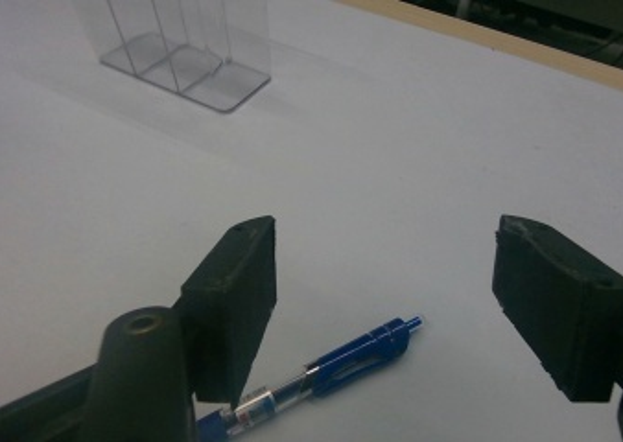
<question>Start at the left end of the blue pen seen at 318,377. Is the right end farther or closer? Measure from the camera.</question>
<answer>farther</answer>
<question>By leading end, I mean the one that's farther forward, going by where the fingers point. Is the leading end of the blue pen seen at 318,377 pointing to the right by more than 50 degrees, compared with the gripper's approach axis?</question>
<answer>yes</answer>
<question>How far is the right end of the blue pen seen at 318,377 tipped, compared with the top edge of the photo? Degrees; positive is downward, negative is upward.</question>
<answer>-28</answer>
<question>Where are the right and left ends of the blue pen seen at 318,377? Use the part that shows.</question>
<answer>422,322 and 200,439</answer>
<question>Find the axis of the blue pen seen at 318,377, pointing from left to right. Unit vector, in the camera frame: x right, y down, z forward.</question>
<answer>x=0.90, y=-0.33, z=0.28</answer>
